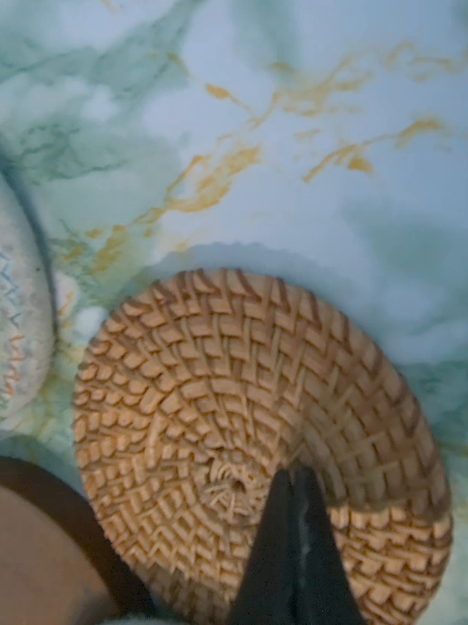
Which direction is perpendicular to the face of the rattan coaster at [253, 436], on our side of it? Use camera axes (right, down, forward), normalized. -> [-0.37, 0.28, -0.89]
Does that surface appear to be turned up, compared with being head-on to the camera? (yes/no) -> no
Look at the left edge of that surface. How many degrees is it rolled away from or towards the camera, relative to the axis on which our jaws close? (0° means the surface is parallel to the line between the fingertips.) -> away by 15°
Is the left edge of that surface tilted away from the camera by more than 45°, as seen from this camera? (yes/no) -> no
